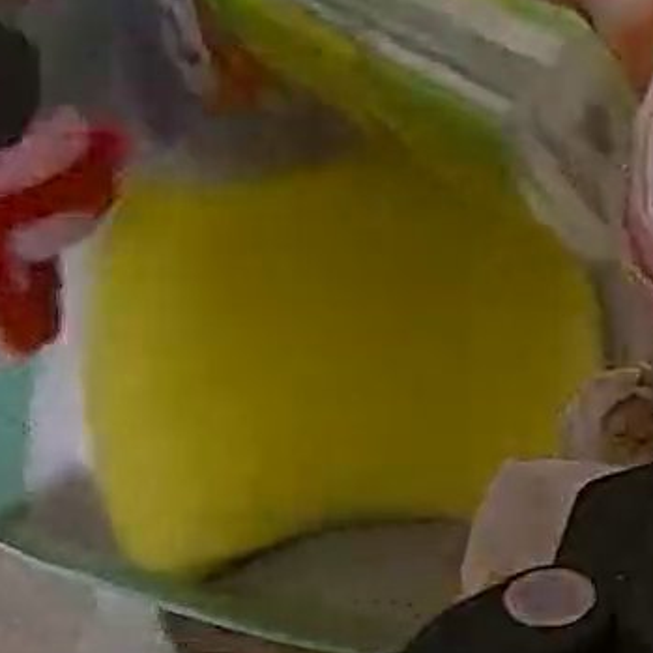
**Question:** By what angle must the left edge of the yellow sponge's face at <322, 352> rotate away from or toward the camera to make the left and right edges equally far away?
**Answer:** Turn it 30° toward the camera.

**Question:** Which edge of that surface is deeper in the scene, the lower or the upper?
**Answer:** The upper edge.

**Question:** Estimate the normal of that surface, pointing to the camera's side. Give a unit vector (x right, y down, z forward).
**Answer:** x=-0.49, y=-0.17, z=-0.85

